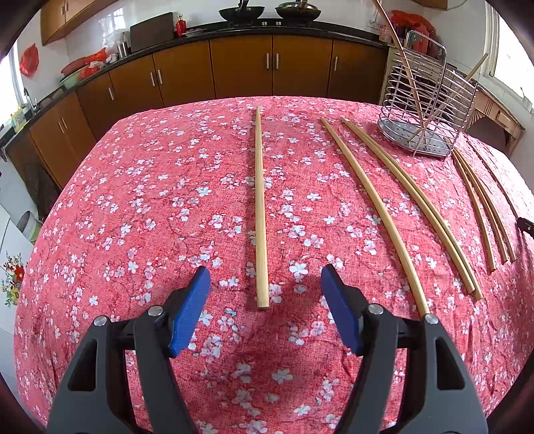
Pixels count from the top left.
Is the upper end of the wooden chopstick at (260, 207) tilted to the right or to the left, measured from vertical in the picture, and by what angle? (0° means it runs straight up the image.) 1° to the left.
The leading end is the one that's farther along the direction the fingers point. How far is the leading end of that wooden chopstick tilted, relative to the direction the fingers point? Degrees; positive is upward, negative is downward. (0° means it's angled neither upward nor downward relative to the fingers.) 37
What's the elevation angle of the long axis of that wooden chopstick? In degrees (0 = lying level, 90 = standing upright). 0°.
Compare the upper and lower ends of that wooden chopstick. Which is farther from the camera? The upper end.
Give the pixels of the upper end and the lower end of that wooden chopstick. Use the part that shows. (258, 107) and (263, 309)
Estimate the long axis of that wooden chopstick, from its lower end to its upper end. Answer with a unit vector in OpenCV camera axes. [-0.04, -0.79, 0.61]
